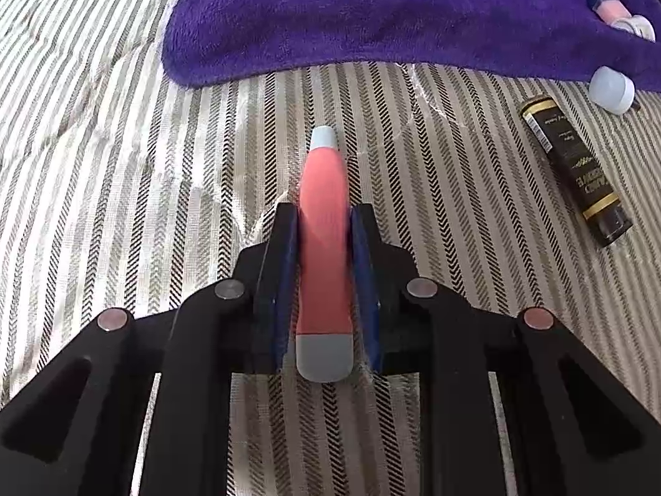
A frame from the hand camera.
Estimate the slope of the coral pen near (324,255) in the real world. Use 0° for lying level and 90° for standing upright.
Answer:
6°
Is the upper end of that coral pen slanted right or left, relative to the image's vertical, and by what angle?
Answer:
1° right
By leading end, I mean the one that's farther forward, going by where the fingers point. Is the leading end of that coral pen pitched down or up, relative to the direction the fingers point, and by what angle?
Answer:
43° up
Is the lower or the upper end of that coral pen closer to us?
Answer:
lower
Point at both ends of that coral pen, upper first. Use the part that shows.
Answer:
(325,125) and (322,383)
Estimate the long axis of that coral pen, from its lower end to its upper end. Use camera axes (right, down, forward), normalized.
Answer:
(0.00, -0.98, 0.22)
